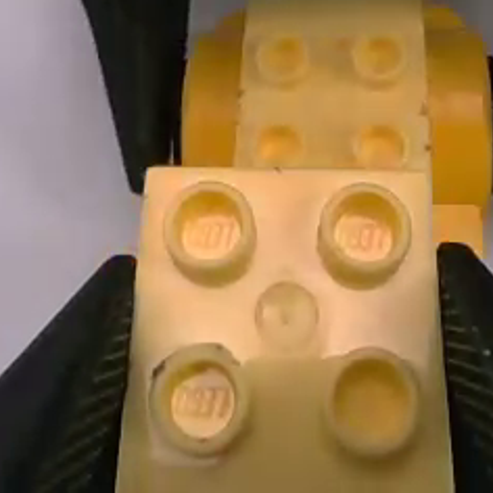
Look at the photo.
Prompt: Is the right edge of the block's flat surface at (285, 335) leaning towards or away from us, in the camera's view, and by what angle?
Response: Towards us by 4°

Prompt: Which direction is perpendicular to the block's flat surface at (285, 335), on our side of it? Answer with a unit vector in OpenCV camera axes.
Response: (-0.11, -0.22, -0.97)

